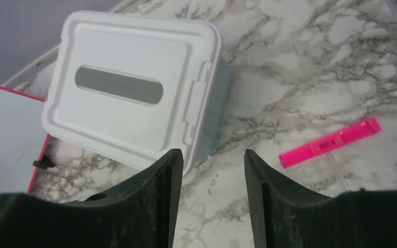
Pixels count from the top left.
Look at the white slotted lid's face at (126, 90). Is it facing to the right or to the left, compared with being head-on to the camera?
left
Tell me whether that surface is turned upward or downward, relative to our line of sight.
up
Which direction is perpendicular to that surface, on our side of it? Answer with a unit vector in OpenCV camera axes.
[-0.42, -0.08, -0.91]
